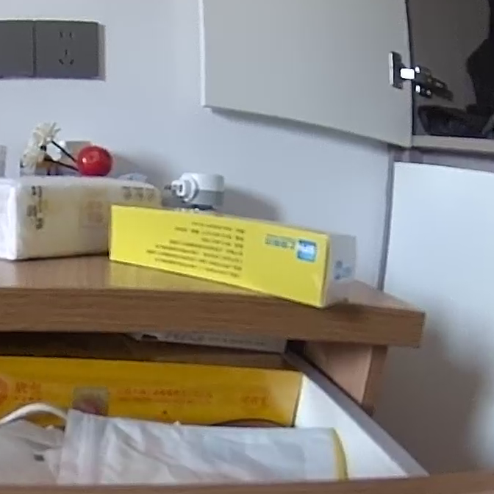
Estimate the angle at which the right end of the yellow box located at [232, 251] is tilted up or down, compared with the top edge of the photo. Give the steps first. Ends: right [352, 282]; left [110, 228]
Result: Down by 12°
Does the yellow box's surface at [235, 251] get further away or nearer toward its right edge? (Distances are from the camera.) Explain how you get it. Normal (right, down, forward): x=-0.48, y=0.04, z=-0.87
Result: Nearer
